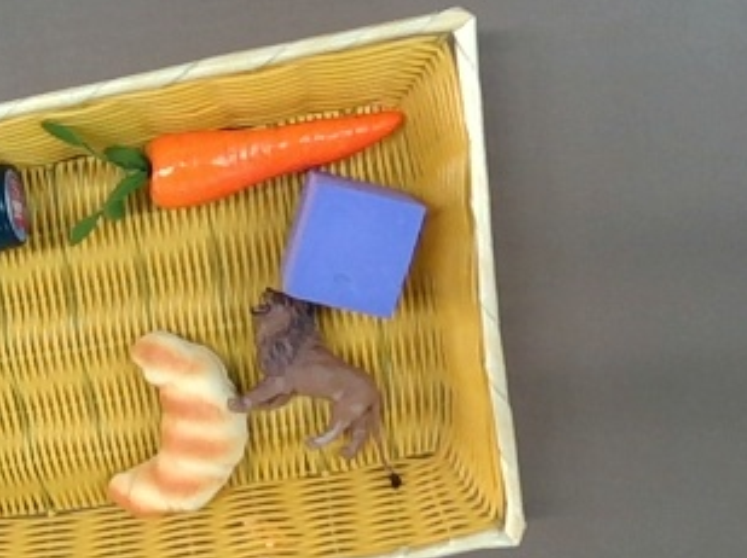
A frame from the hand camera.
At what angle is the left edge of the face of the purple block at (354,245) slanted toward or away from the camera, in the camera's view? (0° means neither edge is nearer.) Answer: 3 degrees toward
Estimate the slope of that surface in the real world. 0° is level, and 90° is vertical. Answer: 3 degrees
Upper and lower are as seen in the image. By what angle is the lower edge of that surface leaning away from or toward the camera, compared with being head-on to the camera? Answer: 7 degrees away
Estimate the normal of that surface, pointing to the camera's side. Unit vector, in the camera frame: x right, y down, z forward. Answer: x=0.07, y=0.15, z=-0.99
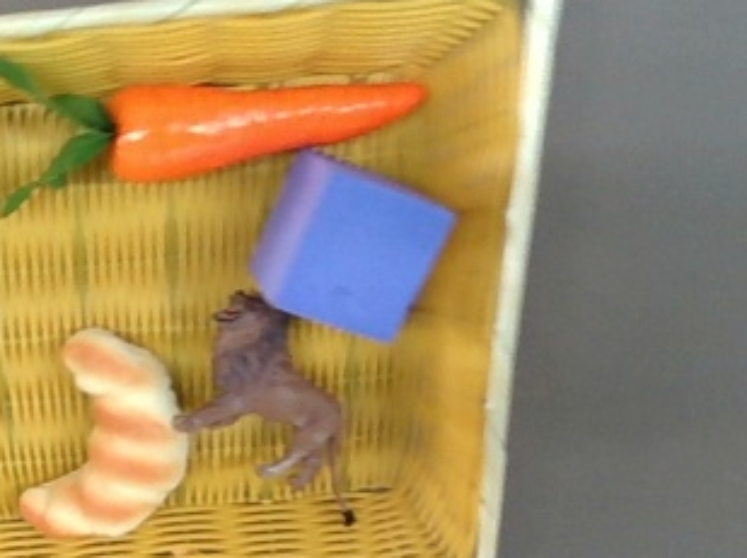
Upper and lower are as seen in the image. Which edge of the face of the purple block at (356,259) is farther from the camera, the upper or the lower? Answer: lower
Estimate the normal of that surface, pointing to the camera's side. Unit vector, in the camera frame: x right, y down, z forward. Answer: x=0.25, y=0.22, z=-0.94
